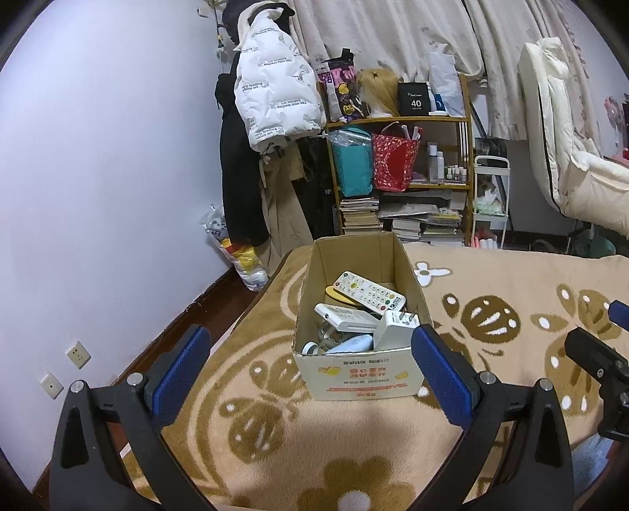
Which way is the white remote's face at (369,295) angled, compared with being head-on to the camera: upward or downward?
up
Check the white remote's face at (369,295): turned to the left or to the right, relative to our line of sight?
left
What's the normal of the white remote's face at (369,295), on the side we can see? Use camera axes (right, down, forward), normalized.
x=-0.53, y=-0.66, z=-0.53
